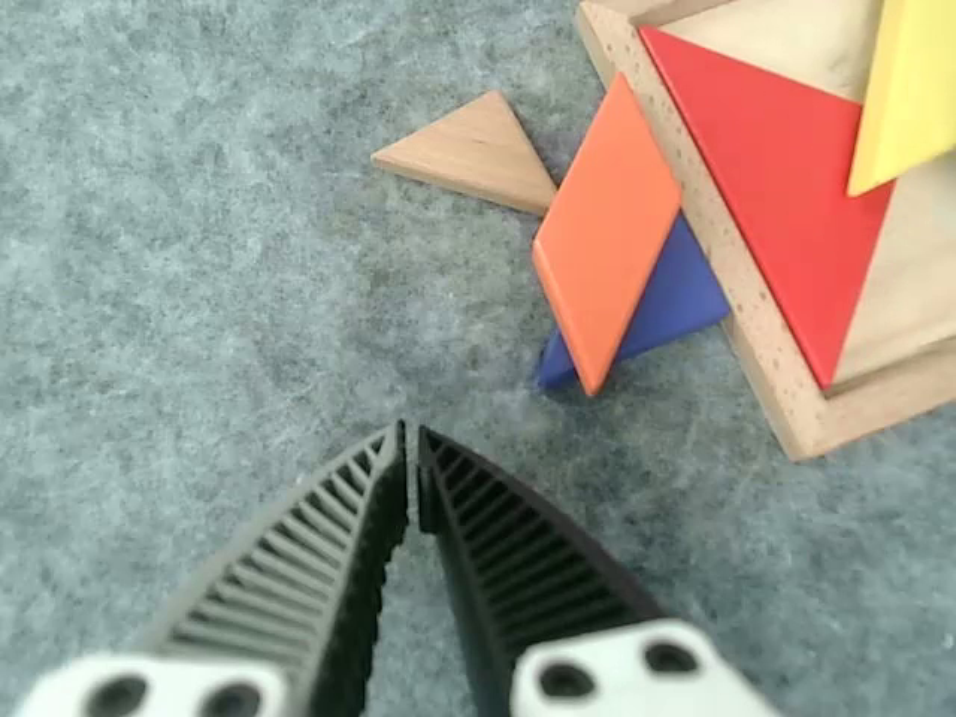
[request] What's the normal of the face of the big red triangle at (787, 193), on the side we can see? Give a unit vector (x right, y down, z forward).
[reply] [0.12, -0.21, -0.97]
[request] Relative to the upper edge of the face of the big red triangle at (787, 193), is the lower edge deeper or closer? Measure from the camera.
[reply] Closer
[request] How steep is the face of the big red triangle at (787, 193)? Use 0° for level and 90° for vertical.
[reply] 5°
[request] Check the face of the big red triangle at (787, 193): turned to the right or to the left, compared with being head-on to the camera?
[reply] To the right
